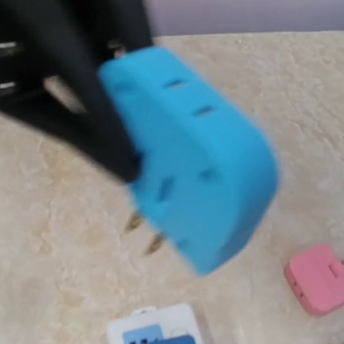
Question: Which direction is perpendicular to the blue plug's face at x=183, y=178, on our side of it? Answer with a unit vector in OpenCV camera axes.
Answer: (-0.76, 0.40, -0.52)

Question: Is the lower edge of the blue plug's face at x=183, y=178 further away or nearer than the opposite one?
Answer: further away

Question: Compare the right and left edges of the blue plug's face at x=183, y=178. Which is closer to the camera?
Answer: right

